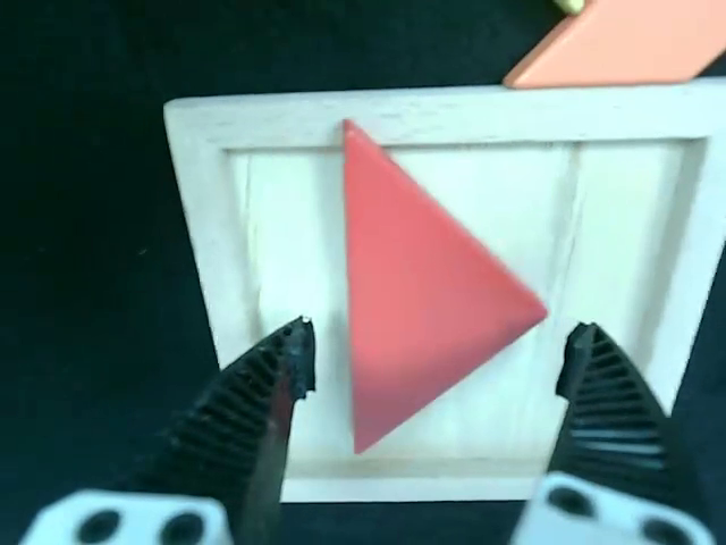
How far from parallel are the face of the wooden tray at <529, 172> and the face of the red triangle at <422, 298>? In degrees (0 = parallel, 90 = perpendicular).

1°.

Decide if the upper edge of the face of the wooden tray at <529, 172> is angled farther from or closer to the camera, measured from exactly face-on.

Closer.

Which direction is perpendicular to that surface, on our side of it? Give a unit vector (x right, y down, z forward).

(0.05, 0.49, -0.87)

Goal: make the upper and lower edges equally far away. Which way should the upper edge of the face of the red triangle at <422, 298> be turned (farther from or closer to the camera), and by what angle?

Turn it farther from the camera by 31°.

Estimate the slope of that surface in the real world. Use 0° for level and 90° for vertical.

1°.

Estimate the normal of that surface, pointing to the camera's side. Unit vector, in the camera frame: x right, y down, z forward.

(0.04, 0.47, -0.88)

